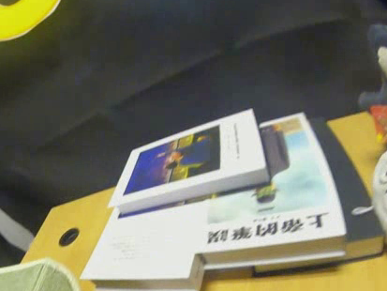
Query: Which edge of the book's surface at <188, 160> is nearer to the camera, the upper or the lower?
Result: lower
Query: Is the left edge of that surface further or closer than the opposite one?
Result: further
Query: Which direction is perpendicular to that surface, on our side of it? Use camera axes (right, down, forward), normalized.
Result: x=-0.45, y=-0.77, z=-0.45
